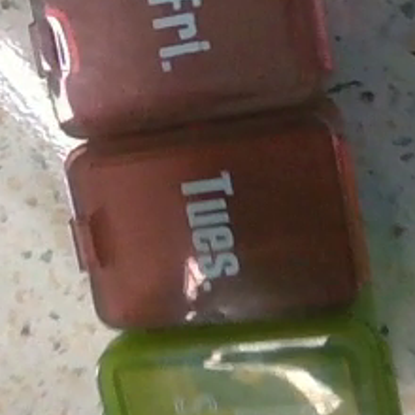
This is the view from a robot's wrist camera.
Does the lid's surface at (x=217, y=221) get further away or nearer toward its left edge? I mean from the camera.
further away
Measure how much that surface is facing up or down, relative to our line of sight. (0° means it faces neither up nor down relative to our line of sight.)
19 deg down
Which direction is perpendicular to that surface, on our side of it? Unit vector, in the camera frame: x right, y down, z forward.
[-0.22, 0.30, -0.93]
